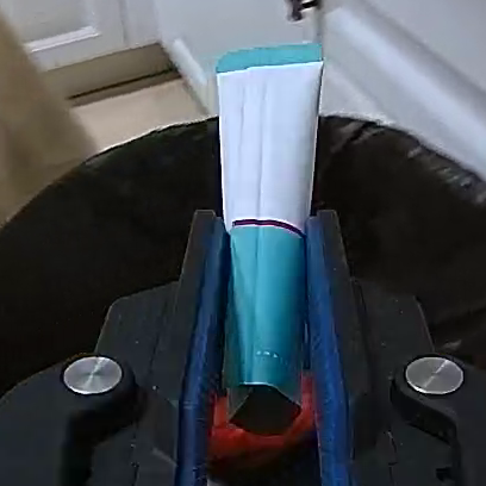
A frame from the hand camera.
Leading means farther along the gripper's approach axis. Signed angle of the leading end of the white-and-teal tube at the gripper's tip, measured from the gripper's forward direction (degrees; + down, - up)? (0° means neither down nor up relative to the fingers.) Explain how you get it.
Ends: upper (268, 43); lower (265, 433)
Axis, lower to upper (right, down, forward): [0.03, -0.78, 0.63]
Fingers: [0.03, -0.49, 0.87]
Result: -21
